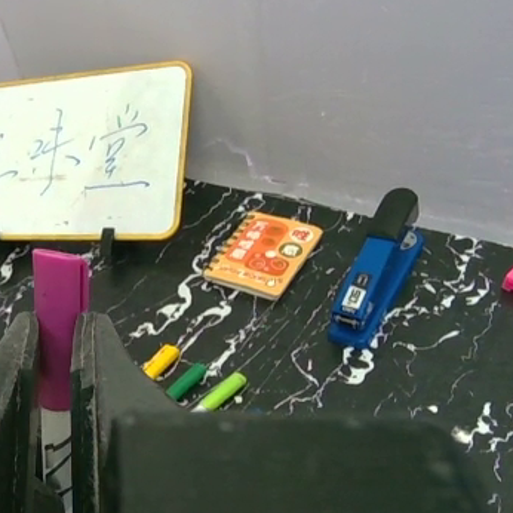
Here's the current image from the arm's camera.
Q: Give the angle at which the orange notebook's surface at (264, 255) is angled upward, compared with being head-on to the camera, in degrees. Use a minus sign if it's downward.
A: 49
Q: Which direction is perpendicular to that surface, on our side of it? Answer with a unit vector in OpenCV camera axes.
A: x=-0.07, y=-0.75, z=-0.66
